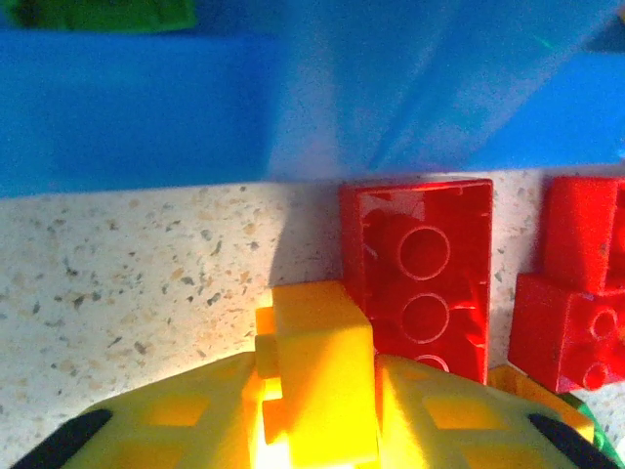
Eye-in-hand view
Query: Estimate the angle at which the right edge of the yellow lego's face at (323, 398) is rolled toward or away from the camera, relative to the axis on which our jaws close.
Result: Away from the camera by 9 degrees.
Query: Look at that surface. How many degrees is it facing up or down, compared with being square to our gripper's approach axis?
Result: Up by 23 degrees.
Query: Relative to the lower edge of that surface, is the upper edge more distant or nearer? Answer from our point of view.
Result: Nearer.
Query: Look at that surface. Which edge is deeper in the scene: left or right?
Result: The right edge.
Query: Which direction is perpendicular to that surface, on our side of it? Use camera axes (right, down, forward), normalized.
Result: [0.13, 0.08, -0.99]
